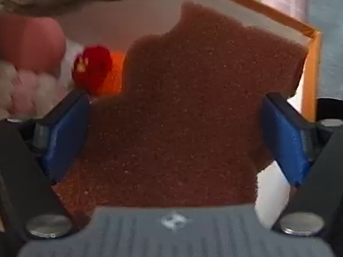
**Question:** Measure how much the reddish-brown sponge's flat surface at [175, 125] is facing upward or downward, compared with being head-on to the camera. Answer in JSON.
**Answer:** {"direction": "up", "degrees": 22}

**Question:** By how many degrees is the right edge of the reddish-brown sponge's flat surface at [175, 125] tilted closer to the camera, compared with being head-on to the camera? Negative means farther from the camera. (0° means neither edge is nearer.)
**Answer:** -1

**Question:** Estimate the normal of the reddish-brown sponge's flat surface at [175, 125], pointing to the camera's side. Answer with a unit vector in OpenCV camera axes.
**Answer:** x=0.00, y=-0.37, z=-0.93

